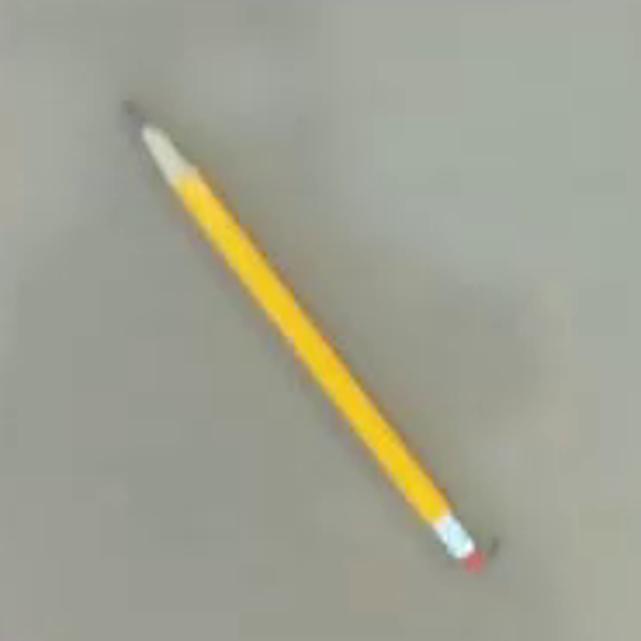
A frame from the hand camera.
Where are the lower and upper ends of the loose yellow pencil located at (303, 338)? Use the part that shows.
(479, 567) and (130, 106)

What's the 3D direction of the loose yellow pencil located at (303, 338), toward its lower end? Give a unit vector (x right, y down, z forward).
[0.60, 0.79, 0.13]

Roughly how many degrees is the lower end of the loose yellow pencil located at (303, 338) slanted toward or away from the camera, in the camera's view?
8 deg away

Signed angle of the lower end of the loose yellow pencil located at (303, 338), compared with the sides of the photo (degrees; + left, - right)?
-37

